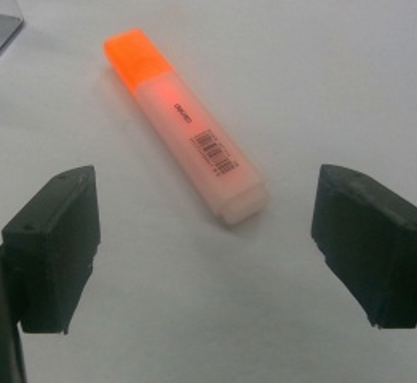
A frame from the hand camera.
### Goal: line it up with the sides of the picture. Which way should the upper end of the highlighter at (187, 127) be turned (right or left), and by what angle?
turn it right by 36 degrees

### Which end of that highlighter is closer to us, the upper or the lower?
lower

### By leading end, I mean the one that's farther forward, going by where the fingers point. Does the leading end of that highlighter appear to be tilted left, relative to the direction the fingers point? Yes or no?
yes

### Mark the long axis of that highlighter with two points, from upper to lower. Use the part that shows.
(117, 32) and (251, 216)

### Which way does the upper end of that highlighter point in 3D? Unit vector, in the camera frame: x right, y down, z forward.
[-0.52, -0.76, 0.39]

